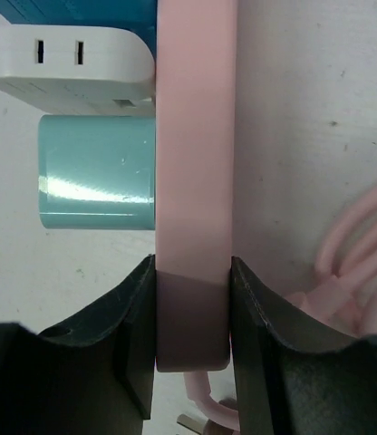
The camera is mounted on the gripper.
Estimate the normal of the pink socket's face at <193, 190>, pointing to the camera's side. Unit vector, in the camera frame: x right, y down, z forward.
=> x=-0.02, y=0.09, z=-1.00
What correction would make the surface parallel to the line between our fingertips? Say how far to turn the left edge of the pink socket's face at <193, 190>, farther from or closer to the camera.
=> 0°.
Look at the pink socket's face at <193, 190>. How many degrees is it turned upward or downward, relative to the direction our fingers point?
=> Up by 44°.
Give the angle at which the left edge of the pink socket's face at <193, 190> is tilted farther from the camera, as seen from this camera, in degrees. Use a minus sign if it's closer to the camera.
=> 1
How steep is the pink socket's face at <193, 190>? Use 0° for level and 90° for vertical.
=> 24°.
